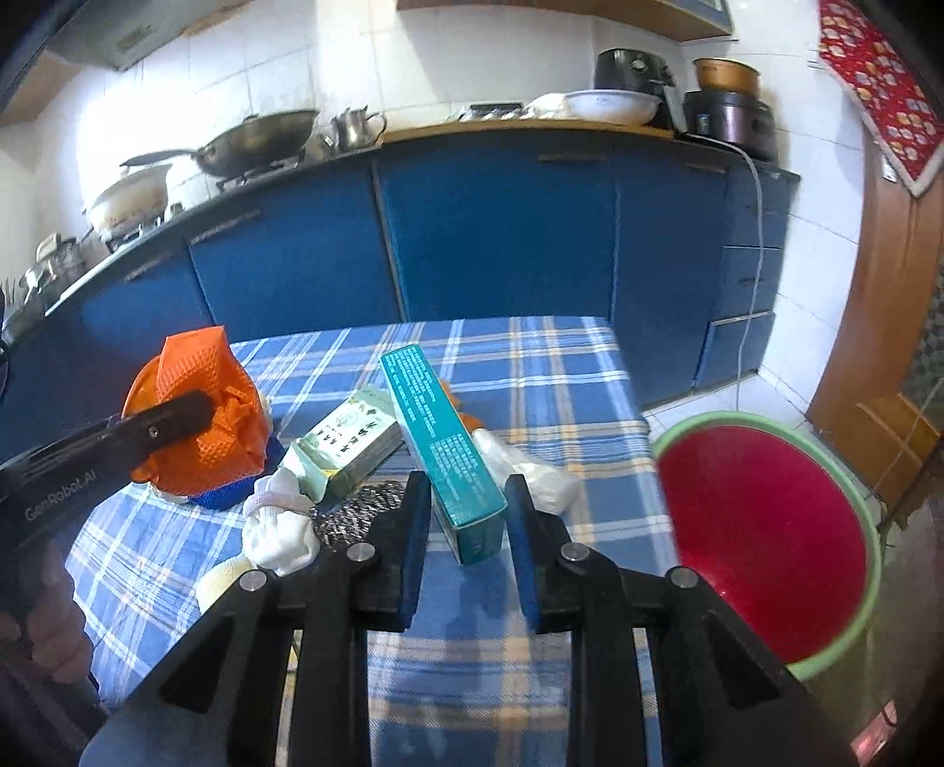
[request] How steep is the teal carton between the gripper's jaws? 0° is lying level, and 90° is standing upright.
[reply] 14 degrees.
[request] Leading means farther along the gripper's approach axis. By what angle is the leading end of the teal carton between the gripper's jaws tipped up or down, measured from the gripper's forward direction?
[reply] Up by 34 degrees.
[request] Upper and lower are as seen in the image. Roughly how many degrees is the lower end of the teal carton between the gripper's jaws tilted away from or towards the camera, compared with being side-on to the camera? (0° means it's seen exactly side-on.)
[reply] Towards by 34 degrees.
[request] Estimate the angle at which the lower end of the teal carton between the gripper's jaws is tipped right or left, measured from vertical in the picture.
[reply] Right by 27 degrees.
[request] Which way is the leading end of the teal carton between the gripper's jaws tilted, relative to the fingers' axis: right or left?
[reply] Left.
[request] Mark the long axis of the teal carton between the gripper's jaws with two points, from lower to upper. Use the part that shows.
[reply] column 496, row 553 and column 394, row 349
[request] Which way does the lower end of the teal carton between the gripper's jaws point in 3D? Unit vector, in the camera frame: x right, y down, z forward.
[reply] (0.43, 0.67, -0.61)
